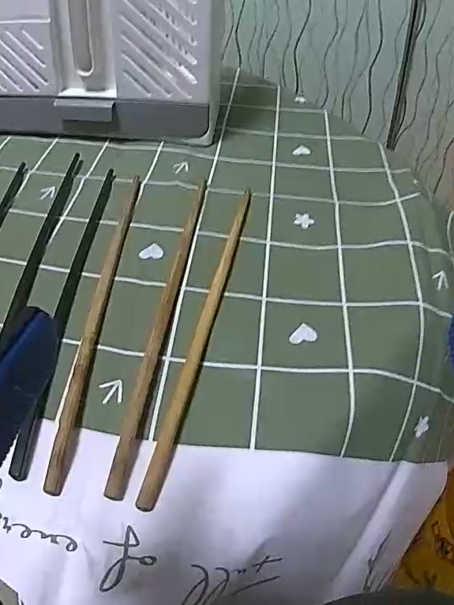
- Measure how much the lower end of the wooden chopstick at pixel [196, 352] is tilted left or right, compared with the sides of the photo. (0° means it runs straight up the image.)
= Left by 18 degrees.
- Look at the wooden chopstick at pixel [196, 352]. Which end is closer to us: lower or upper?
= Lower.
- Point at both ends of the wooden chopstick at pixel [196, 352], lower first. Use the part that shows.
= [144, 511] and [249, 190]
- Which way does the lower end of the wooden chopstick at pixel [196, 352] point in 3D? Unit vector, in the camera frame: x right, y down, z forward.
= x=-0.22, y=0.74, z=-0.64
